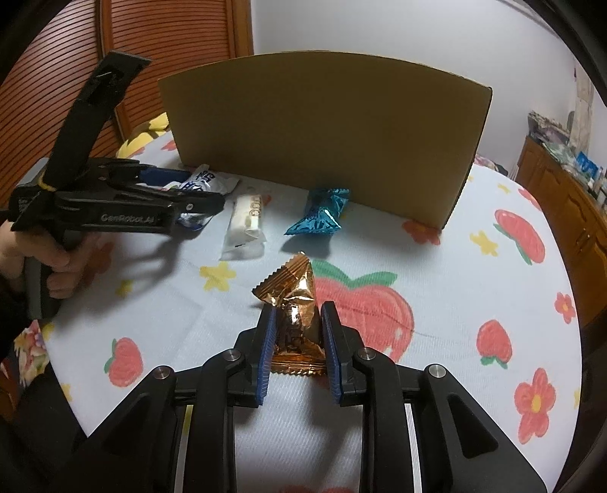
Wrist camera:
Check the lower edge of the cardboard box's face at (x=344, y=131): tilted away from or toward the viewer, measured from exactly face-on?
away
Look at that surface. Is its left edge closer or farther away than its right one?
farther away
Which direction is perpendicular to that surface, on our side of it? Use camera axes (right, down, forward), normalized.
(-0.43, 0.71, -0.56)
